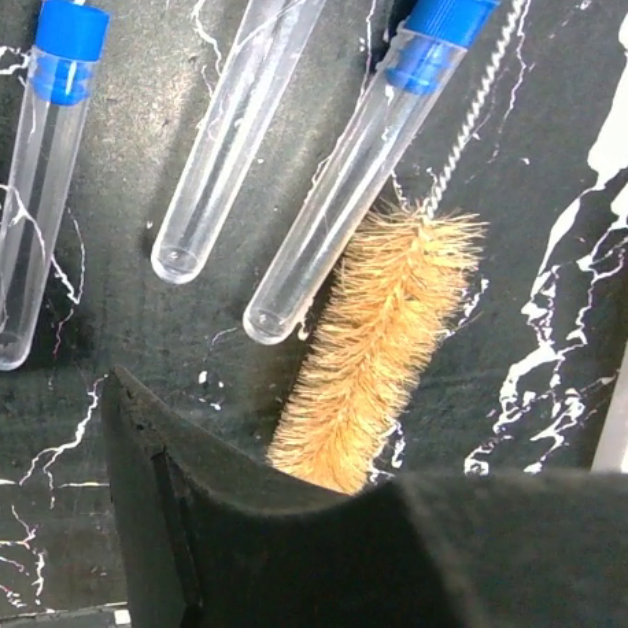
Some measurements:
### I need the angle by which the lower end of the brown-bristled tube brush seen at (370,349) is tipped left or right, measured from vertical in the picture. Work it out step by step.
Ends: lower (311,485); upper (431,204)
Result: 23° left.

